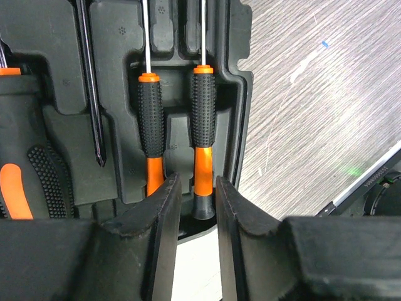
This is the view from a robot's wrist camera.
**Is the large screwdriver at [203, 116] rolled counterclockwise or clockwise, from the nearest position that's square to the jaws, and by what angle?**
1 degree CCW.

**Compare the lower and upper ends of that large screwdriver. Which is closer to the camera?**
Upper.

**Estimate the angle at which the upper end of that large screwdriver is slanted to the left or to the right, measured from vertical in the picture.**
0 degrees.

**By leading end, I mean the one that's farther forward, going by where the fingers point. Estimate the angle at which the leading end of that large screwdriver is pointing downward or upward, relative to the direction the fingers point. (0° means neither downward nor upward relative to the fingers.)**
57 degrees up.

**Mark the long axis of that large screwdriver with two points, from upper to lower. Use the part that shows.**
[203, 0] and [203, 219]

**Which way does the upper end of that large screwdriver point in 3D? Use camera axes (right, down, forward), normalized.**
[0.00, -0.95, -0.30]

